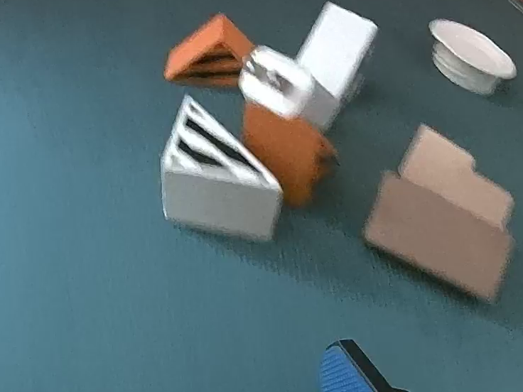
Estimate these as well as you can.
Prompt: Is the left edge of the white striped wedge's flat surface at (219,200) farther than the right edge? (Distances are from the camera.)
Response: Yes.

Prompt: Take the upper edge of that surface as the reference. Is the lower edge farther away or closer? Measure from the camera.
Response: Farther away.

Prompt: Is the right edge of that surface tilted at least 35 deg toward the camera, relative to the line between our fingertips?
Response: No.

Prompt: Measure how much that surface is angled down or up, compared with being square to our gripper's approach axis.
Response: Down by 35 deg.

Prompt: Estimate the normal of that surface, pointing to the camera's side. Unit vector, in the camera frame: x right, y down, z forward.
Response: [-0.08, 0.72, -0.69]

